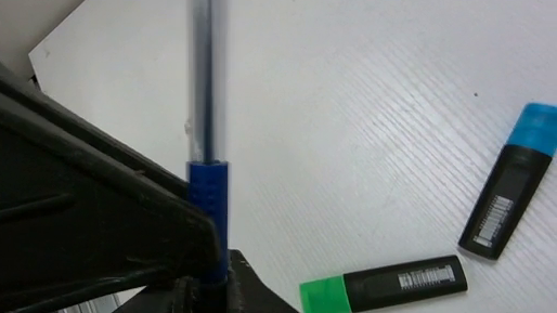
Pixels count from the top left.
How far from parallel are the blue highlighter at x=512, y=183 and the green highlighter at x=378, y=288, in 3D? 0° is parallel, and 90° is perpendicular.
50°
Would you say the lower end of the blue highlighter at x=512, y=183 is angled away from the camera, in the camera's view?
Nope
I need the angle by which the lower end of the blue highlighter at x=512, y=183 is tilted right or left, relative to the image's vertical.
Left by 27°
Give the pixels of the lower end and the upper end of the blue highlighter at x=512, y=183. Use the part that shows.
x=477, y=254 and x=551, y=105
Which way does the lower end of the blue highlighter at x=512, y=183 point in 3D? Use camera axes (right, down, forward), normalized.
x=-0.44, y=0.88, z=-0.17
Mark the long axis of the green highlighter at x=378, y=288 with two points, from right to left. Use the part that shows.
x=463, y=272 and x=302, y=302
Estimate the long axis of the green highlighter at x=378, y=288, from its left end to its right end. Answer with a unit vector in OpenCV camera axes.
x=0.94, y=-0.29, z=-0.17
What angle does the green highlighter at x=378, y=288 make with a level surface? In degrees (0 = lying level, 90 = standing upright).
2°
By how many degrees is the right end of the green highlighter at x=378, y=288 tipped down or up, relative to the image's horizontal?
Up by 11°
